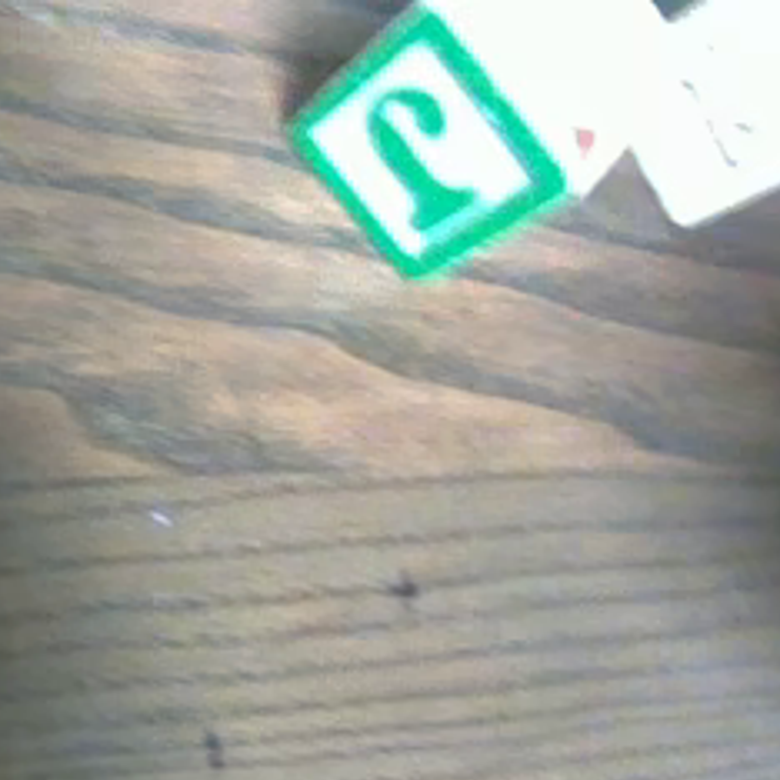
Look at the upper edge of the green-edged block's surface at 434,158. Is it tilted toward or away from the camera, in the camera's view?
toward the camera
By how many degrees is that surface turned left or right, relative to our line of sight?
30° left
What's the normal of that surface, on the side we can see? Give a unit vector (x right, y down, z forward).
(-0.48, 0.59, -0.65)
